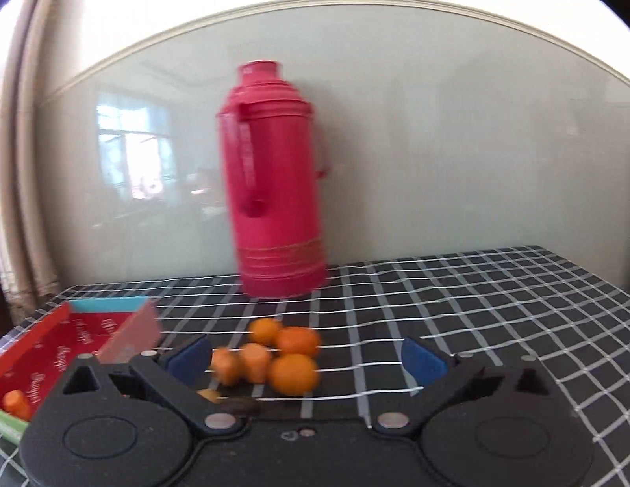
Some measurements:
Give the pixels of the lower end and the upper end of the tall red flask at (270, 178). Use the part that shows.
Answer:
(282, 297) and (261, 60)
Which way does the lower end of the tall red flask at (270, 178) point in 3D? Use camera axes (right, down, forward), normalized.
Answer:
(0.06, 0.96, 0.29)
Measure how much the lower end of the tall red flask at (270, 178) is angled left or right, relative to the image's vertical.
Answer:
Right by 5°.
